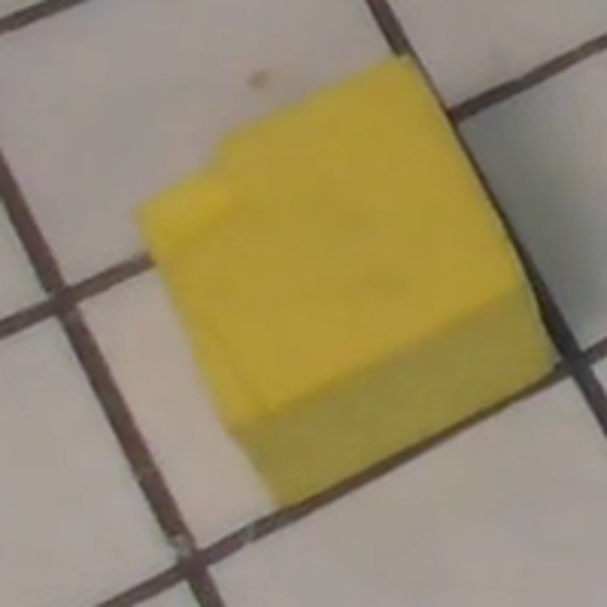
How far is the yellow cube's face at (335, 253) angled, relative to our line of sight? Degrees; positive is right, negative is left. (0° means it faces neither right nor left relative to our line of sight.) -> -5
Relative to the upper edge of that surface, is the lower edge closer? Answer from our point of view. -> Yes
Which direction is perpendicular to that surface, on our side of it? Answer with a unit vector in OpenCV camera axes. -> x=-0.09, y=-0.33, z=-0.94
